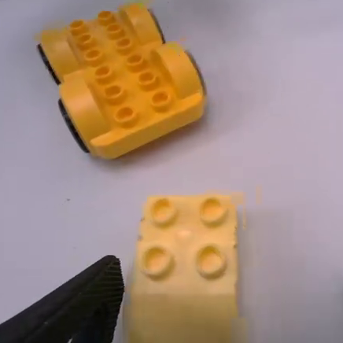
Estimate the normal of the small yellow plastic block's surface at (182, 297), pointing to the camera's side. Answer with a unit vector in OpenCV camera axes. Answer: x=-0.17, y=-0.43, z=-0.89
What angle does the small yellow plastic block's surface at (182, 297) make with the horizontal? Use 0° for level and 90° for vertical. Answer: 8 degrees
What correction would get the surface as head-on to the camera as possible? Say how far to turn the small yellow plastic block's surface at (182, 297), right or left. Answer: turn it 8 degrees right
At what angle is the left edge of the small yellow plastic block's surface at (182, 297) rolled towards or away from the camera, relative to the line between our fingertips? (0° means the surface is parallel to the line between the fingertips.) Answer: 1 degree towards the camera
